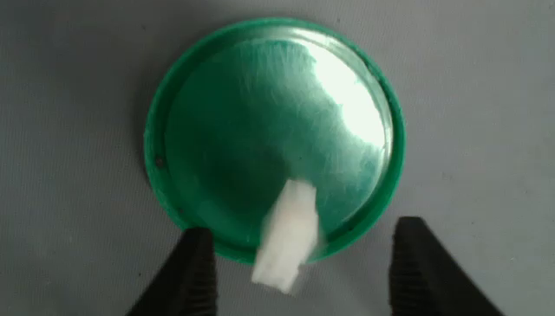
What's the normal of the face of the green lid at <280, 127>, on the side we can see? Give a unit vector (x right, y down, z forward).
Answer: [0.07, 0.29, -0.95]
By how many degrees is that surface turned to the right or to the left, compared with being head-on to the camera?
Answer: 5 deg to the right
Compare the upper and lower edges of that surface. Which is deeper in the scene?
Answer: the lower edge
